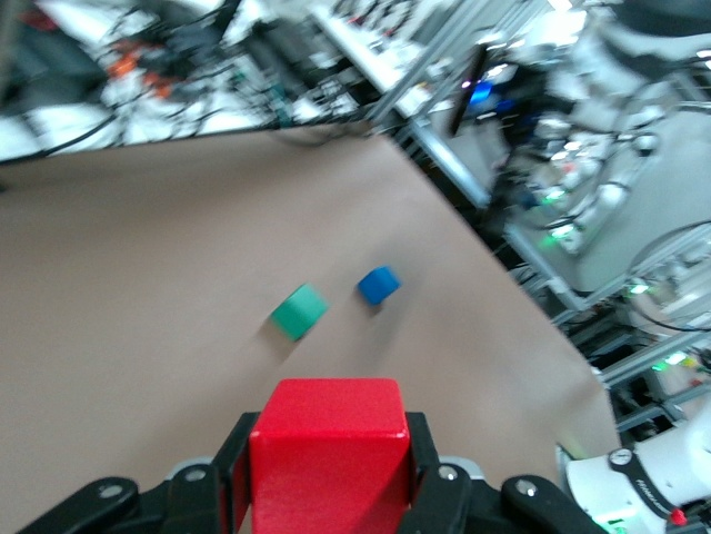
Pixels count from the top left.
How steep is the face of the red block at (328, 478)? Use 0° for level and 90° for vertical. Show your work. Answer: Normal (right, down, forward): x=0.01, y=0.18, z=-0.98
Up: x=0.64, y=-0.58, z=-0.50
Result: 67 degrees
